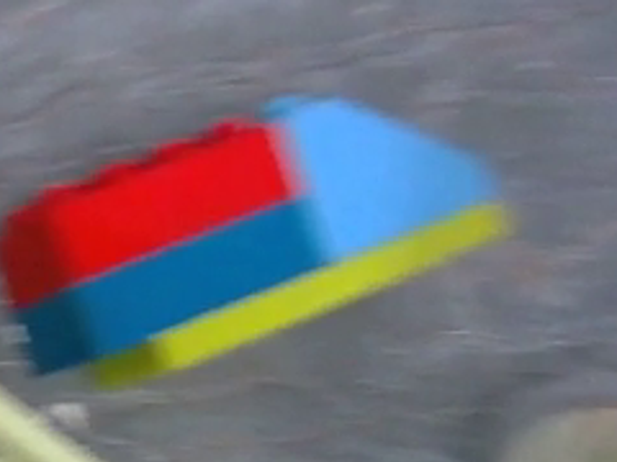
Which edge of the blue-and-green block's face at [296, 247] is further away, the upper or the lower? Upper
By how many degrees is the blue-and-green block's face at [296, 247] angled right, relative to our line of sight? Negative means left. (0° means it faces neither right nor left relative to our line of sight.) 39
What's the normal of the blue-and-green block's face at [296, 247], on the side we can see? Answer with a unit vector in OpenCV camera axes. [0.62, -0.22, -0.75]
